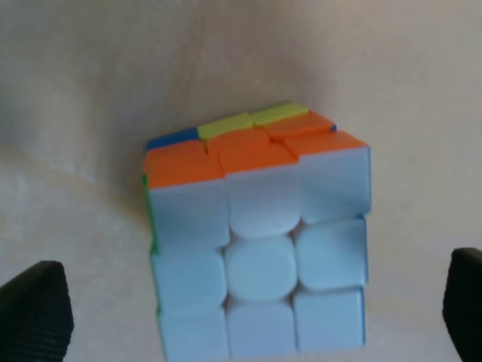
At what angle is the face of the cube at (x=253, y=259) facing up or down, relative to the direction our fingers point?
Up by 5°.
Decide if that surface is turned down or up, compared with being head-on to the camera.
Down.
